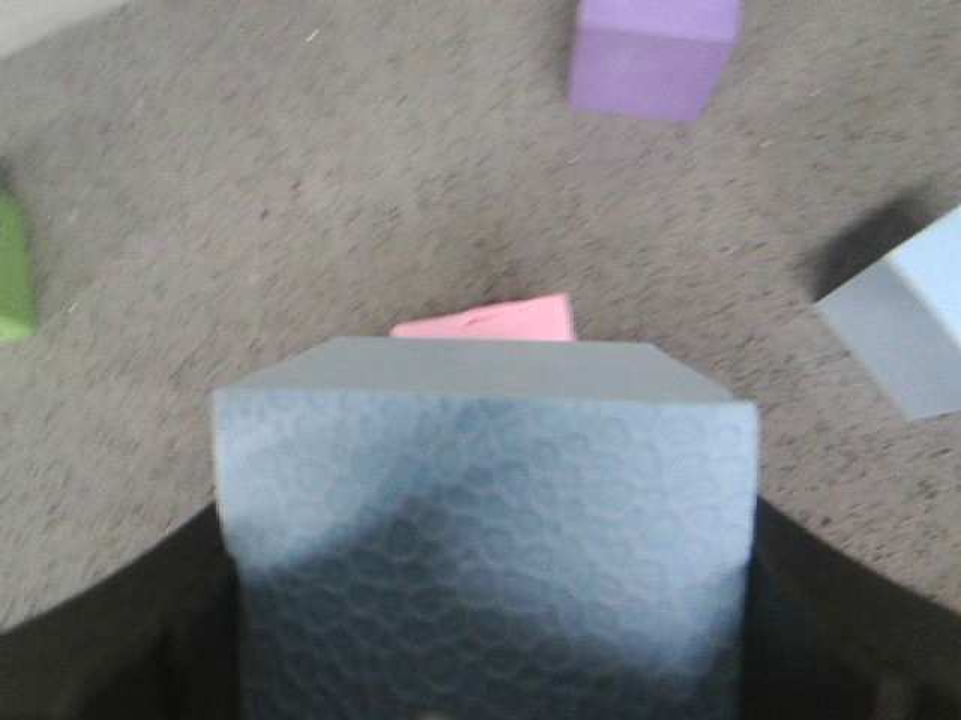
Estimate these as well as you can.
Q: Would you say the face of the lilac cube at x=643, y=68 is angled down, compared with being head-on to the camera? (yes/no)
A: Yes
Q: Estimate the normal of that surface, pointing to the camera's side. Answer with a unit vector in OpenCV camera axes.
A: (-0.16, 0.97, -0.19)
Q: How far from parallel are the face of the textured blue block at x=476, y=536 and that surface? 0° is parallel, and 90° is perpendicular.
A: 73°
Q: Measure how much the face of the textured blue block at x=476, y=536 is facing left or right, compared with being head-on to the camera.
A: 1° left
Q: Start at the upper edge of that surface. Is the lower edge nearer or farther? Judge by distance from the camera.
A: Farther
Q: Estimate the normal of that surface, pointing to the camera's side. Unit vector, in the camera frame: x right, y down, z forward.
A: (-0.02, 0.12, -0.99)
